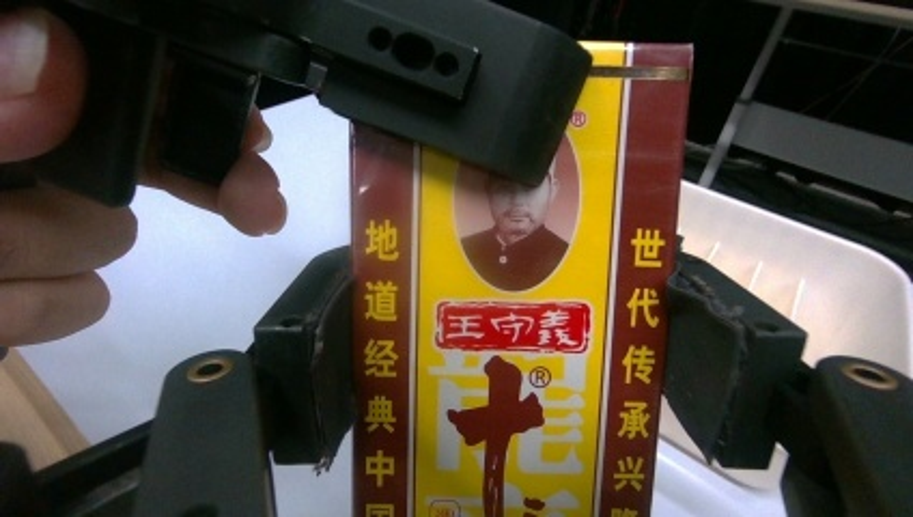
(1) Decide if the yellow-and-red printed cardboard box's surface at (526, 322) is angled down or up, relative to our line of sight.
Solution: down
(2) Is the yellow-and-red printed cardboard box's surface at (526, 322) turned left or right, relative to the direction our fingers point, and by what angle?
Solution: 0 degrees
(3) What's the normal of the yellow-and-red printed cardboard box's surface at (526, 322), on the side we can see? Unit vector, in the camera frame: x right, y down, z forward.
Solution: x=0.00, y=0.13, z=-0.99
